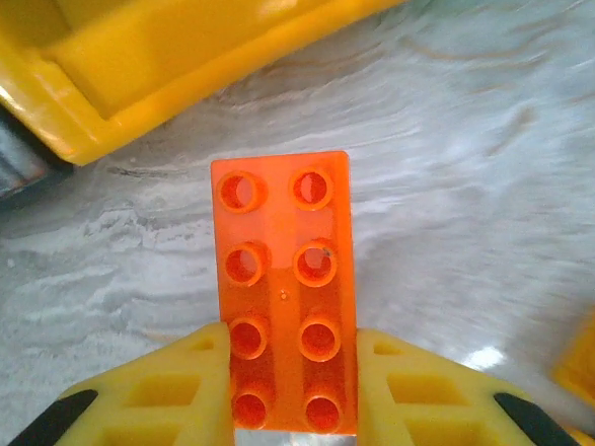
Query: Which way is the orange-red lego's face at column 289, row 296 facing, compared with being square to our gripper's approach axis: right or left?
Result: left
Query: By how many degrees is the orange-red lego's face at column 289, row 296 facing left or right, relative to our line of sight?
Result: 9 degrees left
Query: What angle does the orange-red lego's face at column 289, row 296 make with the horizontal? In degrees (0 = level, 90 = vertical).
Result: 11 degrees
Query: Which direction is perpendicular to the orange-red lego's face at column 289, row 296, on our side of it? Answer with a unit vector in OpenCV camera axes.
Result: x=-0.14, y=0.06, z=-0.99
